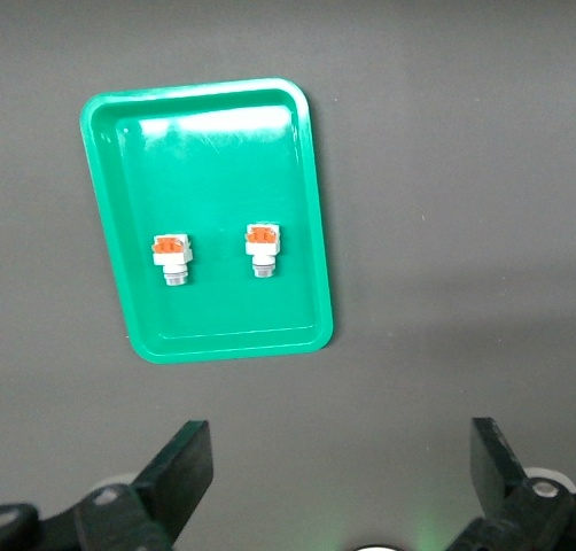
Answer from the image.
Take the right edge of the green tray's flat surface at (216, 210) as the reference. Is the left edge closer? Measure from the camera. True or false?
False.
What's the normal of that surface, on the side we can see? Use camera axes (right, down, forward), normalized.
x=-0.17, y=0.23, z=-0.96
